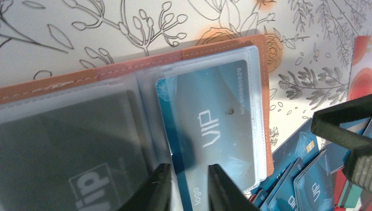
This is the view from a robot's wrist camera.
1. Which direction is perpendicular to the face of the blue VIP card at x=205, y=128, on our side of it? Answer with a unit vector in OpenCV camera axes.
(0.47, 0.18, -0.87)
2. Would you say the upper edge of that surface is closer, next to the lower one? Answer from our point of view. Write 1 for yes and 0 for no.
1
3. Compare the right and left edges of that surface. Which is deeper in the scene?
the right edge
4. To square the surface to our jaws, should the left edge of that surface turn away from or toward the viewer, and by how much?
turn it away from the viewer by 29°
